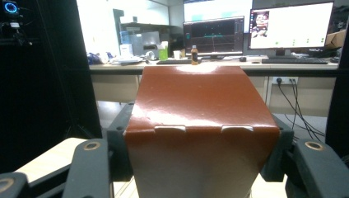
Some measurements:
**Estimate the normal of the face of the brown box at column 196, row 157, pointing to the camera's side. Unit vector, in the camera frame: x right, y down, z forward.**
(0.03, 0.55, -0.83)

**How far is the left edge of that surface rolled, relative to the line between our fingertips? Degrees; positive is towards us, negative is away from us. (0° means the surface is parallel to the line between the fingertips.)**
2

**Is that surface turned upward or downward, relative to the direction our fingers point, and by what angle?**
downward by 16°

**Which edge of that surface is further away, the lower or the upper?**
the lower edge

